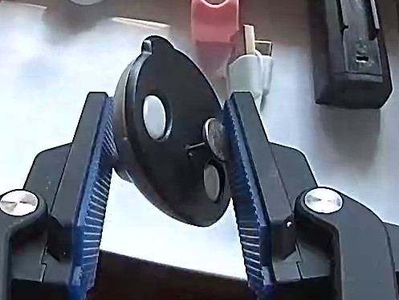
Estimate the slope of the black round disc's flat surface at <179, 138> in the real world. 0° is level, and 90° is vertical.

51 deg

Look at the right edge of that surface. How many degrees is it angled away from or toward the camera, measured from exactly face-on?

away by 49 deg

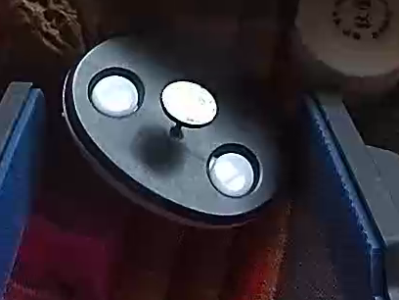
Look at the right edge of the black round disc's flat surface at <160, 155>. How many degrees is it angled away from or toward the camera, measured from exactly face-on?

away by 19 deg

